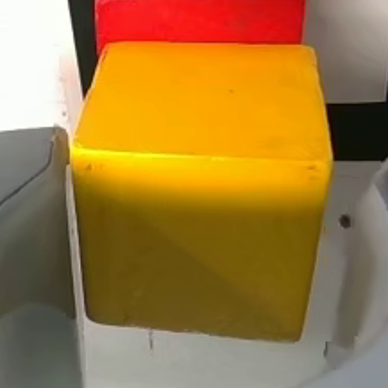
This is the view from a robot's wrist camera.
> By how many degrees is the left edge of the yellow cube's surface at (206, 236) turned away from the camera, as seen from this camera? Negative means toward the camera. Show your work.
Normal (right, down, forward): x=-0.08, y=0.50, z=-0.86
Result: 5
